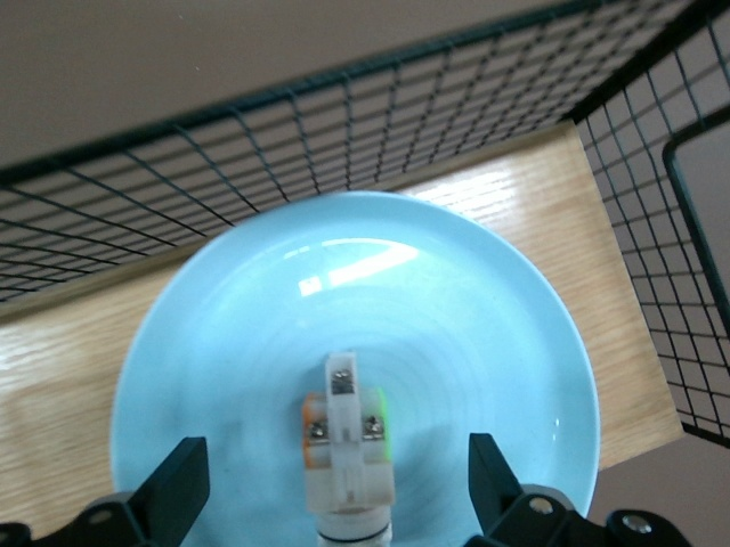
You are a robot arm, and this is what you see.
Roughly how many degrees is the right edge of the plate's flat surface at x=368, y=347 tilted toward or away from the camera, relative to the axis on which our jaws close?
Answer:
away by 4°
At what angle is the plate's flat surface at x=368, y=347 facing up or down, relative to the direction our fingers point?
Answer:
up by 8°
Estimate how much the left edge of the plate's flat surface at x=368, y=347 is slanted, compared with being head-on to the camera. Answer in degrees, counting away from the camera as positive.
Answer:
-4
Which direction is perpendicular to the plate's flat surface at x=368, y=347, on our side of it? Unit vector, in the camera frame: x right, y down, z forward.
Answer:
[0.07, -0.06, -1.00]
